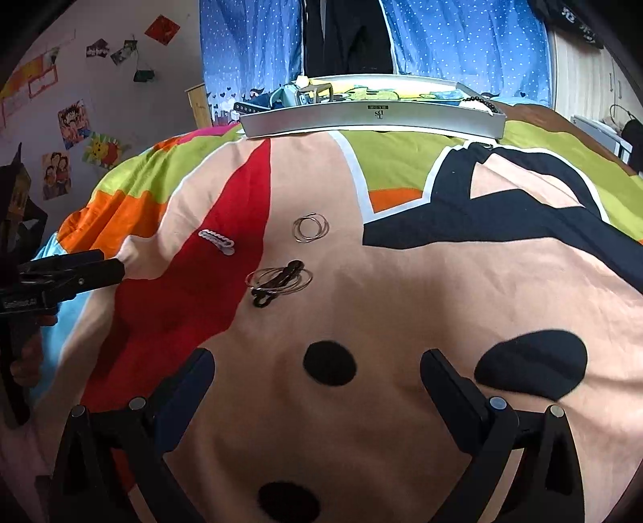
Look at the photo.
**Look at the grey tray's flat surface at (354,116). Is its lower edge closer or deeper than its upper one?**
Deeper

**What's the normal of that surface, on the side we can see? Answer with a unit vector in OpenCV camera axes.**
(-0.20, 0.83, -0.52)

